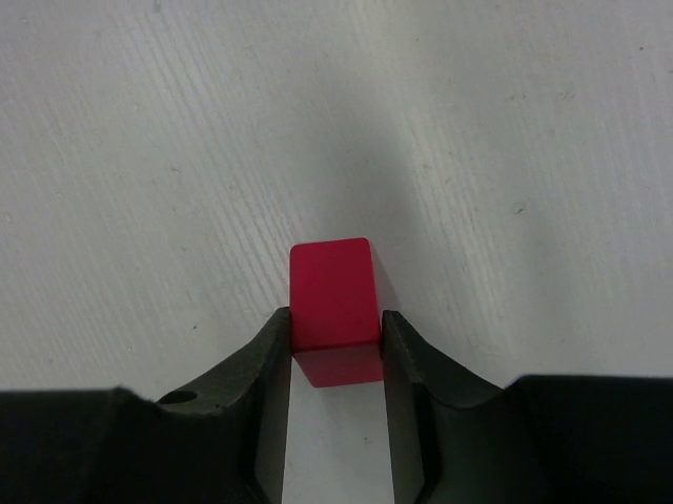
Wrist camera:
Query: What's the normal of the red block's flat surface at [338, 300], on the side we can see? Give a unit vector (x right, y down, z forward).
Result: [-0.11, -0.33, -0.94]
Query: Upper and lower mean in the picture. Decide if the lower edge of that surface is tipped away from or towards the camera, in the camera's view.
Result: Towards
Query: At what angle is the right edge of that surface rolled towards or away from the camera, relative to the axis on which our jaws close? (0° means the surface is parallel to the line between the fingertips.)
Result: Towards by 5°
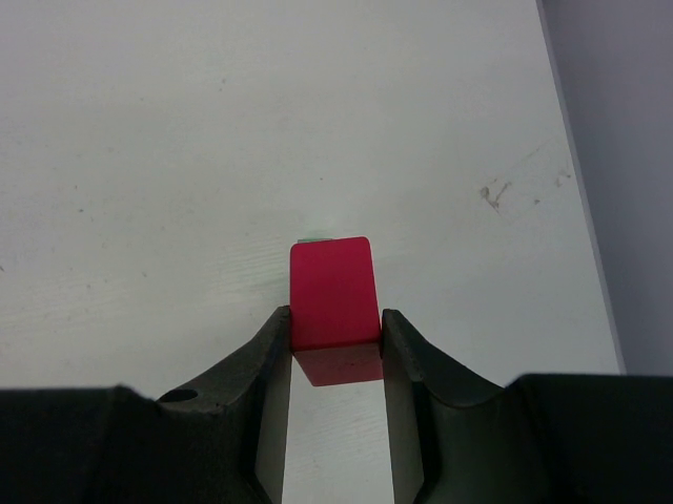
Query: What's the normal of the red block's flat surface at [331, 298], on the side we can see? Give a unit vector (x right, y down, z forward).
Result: [-0.04, -0.52, -0.85]
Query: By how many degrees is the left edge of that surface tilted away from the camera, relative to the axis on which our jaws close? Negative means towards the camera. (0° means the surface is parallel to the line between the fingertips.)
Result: 1
